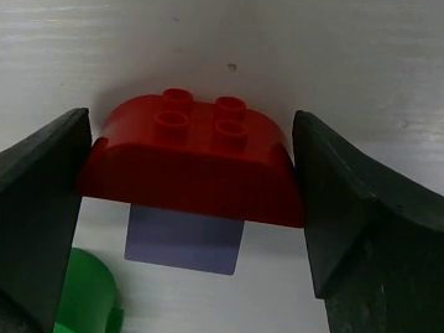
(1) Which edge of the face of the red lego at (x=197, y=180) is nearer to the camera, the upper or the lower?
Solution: upper
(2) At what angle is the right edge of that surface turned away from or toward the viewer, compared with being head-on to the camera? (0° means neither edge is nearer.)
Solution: 5° toward
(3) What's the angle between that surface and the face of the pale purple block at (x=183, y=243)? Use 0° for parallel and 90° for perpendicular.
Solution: 4°
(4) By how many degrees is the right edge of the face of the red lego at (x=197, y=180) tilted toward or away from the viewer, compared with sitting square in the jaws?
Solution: 2° toward
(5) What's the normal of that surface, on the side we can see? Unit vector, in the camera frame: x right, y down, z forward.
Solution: (-0.02, 0.42, -0.91)
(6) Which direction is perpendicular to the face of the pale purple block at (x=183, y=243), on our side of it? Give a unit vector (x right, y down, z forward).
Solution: (-0.03, 0.48, -0.88)
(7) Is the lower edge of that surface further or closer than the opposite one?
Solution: further
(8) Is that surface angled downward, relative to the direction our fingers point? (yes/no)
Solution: no
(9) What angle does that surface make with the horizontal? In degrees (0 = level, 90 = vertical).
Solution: 3°
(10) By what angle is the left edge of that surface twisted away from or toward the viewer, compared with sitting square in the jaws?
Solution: 2° away
